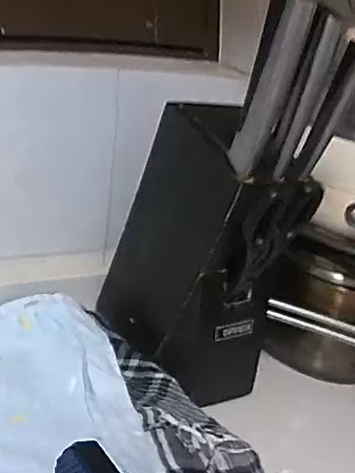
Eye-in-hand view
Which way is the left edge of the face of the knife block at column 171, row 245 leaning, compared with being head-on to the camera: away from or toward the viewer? Away
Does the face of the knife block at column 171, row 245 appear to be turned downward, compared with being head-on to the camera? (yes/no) Yes
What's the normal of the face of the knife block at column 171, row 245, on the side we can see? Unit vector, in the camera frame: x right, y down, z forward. (-0.79, 0.10, -0.60)
